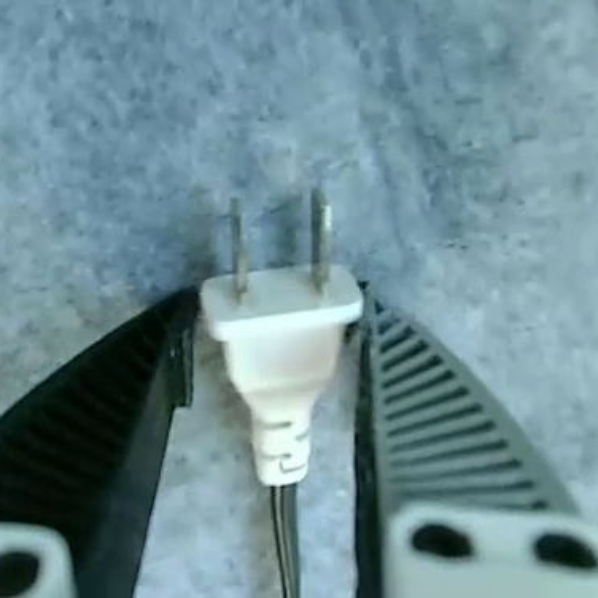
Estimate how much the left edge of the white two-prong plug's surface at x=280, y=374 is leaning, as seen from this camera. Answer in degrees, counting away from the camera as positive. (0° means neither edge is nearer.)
-11
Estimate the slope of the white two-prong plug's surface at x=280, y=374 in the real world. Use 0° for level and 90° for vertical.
7 deg
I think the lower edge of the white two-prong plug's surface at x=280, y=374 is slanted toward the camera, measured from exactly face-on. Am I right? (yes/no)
no
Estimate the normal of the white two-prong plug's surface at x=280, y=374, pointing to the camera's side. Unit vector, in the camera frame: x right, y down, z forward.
(0.17, 0.58, -0.80)
